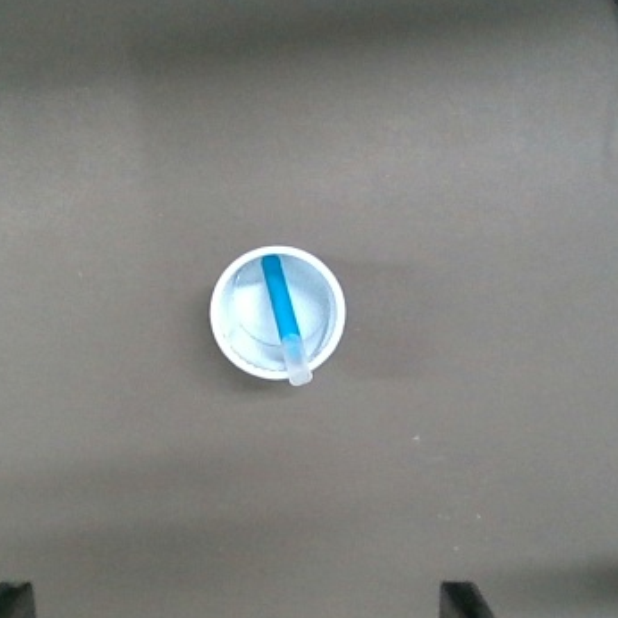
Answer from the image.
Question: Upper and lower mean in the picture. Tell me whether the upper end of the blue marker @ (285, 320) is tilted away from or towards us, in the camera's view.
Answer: away

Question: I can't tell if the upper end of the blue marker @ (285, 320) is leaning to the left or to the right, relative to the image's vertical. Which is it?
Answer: left

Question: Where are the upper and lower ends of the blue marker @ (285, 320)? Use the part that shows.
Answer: (269, 254) and (302, 385)

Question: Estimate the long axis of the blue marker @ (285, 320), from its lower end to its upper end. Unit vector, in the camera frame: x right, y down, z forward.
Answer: [-0.20, -0.68, 0.71]

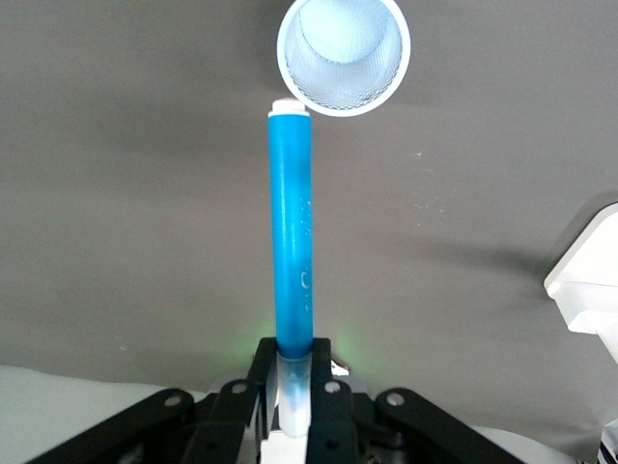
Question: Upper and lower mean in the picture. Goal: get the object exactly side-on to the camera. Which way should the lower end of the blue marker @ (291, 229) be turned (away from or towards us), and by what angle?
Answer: turn it 16 degrees towards us

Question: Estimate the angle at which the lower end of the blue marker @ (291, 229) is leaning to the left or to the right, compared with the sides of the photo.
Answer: 2 degrees right

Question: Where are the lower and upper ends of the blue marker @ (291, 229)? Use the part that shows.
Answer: (295, 359) and (287, 99)

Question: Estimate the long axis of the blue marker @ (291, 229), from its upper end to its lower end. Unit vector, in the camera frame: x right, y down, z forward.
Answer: [0.02, 0.97, 0.26]

